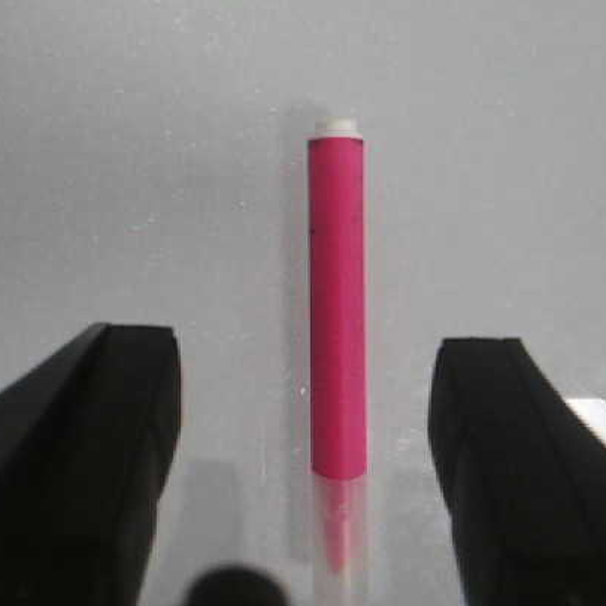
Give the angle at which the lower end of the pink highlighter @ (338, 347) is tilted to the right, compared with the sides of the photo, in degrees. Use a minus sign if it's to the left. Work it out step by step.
Ends: lower (341, 605); upper (336, 120)
Result: 1
